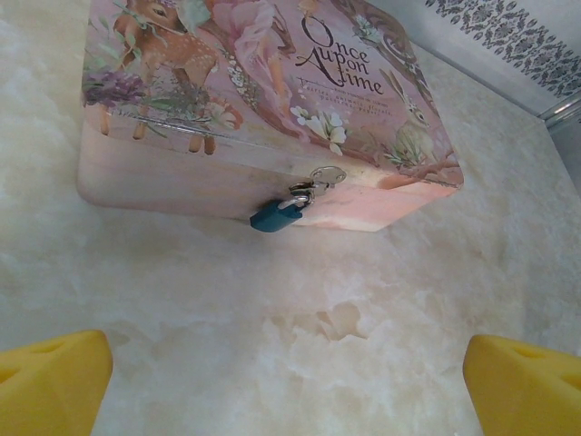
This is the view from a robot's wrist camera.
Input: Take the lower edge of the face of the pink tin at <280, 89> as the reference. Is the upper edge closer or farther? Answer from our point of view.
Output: farther
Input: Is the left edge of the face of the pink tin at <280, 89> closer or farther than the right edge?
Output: closer
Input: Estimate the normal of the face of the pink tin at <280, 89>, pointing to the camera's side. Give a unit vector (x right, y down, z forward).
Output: x=0.51, y=-0.41, z=-0.76
